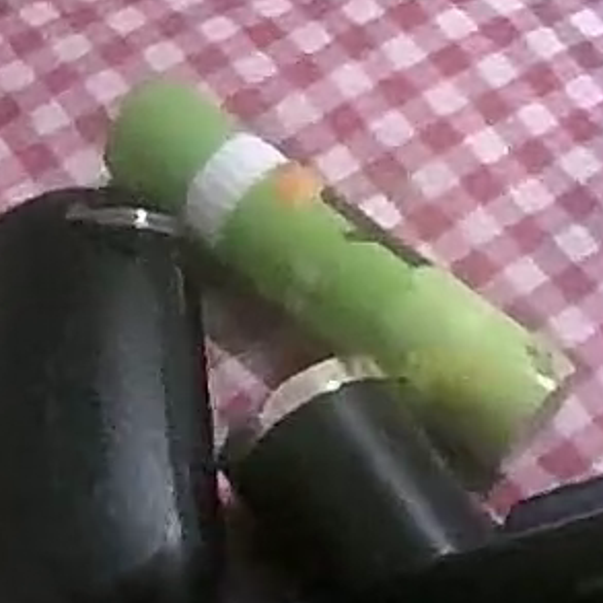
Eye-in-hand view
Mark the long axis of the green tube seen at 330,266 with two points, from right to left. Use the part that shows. 539,426 and 122,104
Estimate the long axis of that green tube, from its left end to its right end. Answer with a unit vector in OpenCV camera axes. [0.74, 0.58, -0.35]
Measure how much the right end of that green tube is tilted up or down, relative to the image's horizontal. 38 degrees down.
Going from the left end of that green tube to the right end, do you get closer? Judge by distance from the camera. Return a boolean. True
